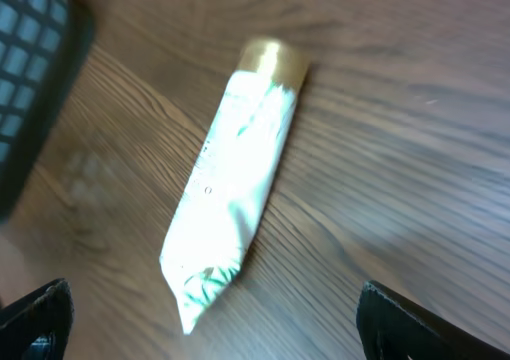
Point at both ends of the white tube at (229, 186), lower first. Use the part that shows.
(173, 328) and (285, 43)
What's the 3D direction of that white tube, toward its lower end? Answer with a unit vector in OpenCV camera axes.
[-0.37, 0.93, 0.08]
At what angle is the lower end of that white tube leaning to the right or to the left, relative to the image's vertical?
Left by 21°.
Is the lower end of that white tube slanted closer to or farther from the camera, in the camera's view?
Farther.
